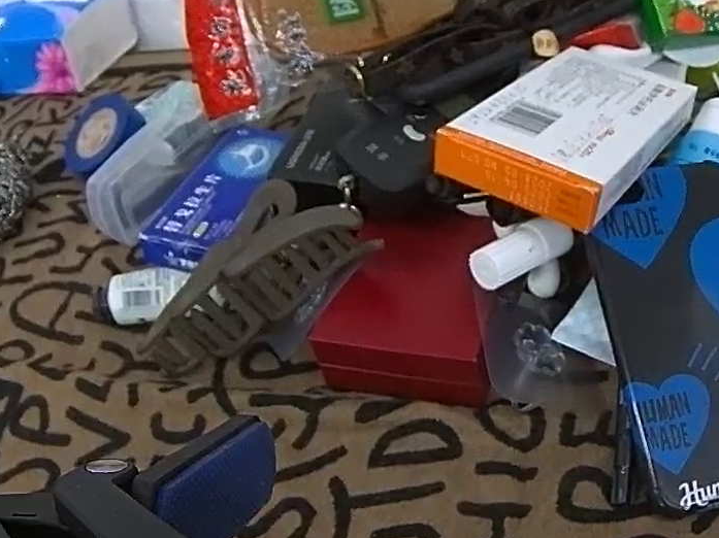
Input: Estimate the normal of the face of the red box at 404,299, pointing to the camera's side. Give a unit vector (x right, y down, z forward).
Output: (-0.19, -0.70, -0.69)
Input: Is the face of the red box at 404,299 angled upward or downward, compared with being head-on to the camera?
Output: upward
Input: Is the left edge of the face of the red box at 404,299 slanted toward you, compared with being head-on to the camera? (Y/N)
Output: N
